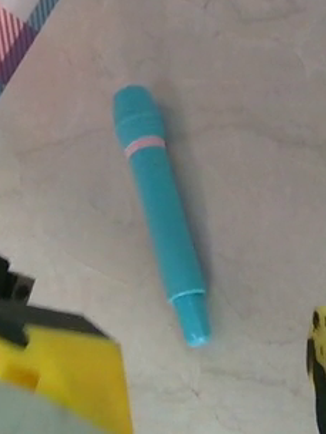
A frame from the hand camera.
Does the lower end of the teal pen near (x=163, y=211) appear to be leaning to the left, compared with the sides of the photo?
No
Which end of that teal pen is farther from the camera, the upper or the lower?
The upper end
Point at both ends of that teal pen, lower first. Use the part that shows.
(x=203, y=345) and (x=126, y=86)
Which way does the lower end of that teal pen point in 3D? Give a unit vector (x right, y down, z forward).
x=0.26, y=0.90, z=-0.34
